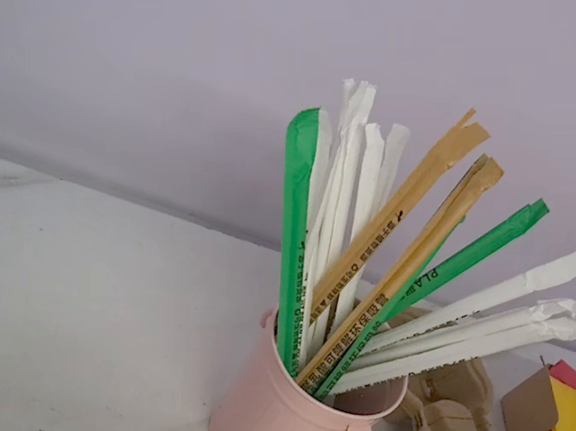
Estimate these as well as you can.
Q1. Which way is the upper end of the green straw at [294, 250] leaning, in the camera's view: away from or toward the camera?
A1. Toward.

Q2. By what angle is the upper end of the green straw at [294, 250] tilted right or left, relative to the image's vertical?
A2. Right by 3°.

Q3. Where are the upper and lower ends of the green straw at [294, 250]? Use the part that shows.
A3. [302, 108] and [287, 375]

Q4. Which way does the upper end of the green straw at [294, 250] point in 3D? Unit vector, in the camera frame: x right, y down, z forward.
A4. [0.04, -0.88, -0.47]

